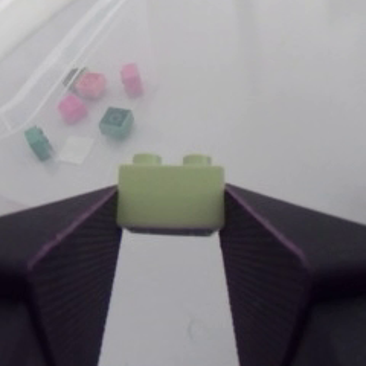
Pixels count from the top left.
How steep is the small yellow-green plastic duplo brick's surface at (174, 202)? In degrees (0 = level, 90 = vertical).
35 degrees
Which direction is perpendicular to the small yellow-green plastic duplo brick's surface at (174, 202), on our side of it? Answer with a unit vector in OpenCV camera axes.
[0.02, -0.02, -1.00]
